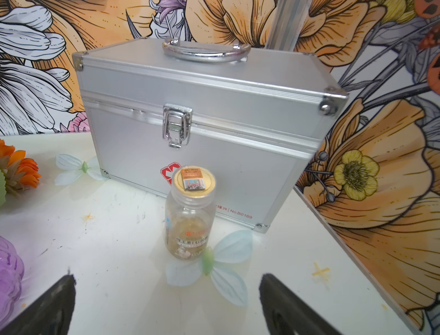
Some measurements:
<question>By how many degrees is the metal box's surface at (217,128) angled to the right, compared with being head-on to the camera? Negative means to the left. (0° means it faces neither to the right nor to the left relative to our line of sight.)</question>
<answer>-11</answer>
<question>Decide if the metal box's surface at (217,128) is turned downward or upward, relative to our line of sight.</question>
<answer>Downward</answer>
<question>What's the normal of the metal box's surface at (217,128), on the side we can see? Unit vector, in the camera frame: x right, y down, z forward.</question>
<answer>[-0.18, 0.56, -0.81]</answer>
